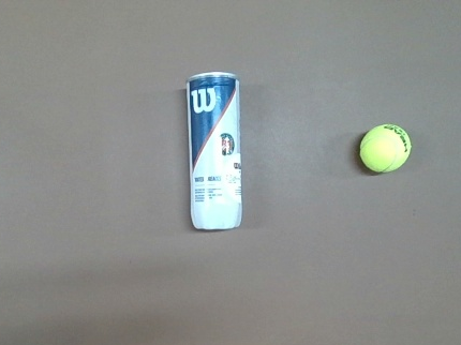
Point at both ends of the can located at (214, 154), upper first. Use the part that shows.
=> (212, 72) and (216, 229)
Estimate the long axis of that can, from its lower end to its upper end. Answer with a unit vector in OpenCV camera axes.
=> [-0.03, -1.00, 0.04]
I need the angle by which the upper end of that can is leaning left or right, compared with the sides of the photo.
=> Left by 2 deg
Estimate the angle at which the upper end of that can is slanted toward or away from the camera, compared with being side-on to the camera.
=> Away from the camera by 5 deg
